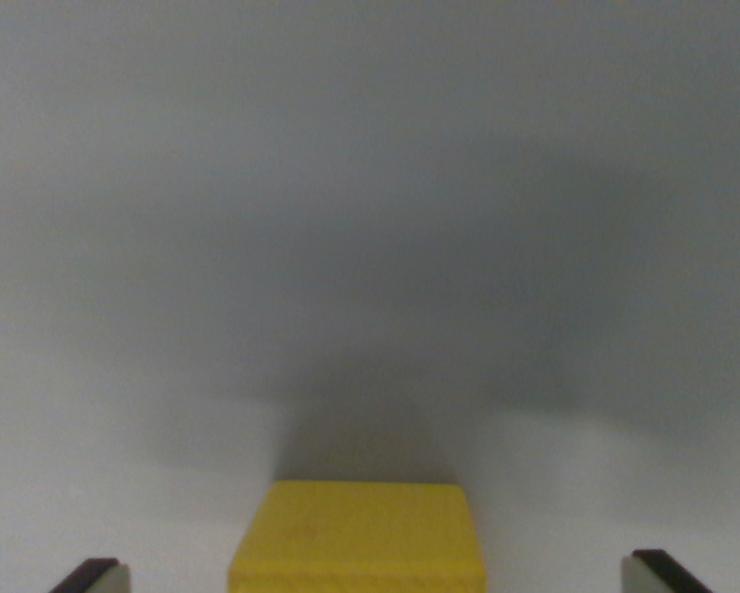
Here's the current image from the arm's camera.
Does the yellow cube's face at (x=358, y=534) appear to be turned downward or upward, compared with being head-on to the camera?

Up.

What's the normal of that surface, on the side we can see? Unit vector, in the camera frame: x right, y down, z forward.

[0.04, -1.00, -0.09]

